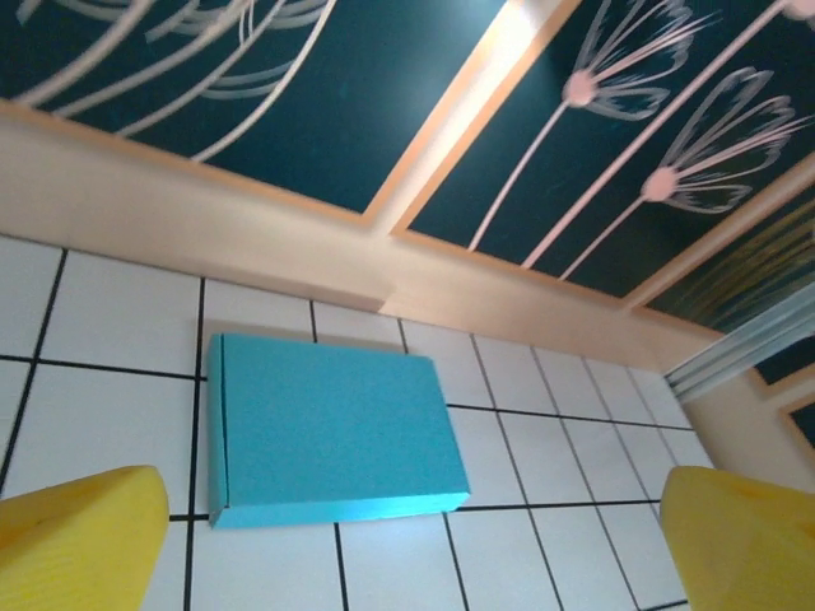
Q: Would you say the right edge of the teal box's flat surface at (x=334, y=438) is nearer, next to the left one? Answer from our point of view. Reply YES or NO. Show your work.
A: Normal (right, down, forward): x=0.52, y=-0.59, z=-0.62
Result: NO
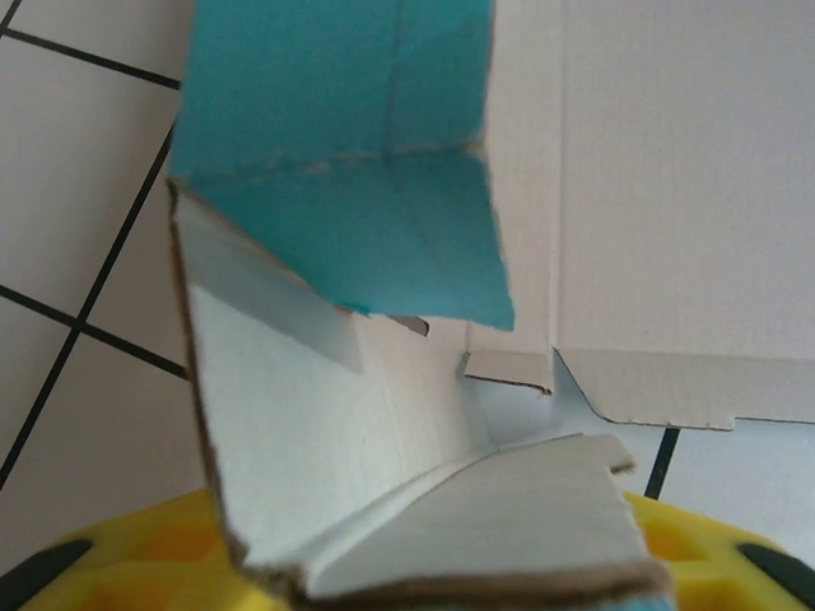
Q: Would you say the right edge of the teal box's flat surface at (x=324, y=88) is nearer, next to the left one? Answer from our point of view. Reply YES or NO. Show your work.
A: Normal (right, down, forward): x=-0.26, y=-0.19, z=-0.95
Result: YES
